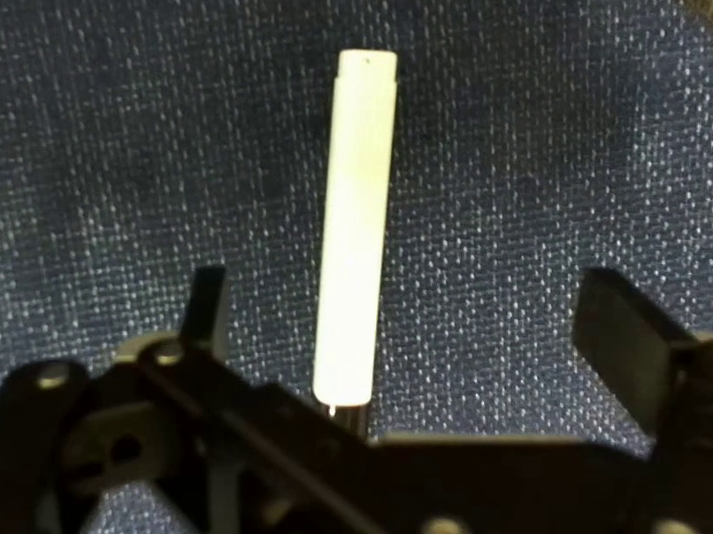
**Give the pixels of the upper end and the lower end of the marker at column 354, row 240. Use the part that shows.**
column 368, row 50 and column 340, row 433

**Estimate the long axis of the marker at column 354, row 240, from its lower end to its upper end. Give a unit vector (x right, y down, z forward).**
[0.08, -0.96, -0.27]

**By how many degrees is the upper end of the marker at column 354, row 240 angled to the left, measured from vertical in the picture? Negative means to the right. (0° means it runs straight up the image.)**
-4

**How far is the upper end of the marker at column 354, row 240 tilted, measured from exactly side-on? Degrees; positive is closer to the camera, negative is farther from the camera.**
15

